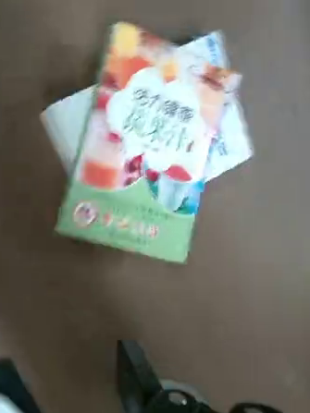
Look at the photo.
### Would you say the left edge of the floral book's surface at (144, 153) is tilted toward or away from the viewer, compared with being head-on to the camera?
toward

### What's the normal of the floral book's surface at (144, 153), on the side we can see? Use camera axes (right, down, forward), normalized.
[0.56, 0.07, -0.82]

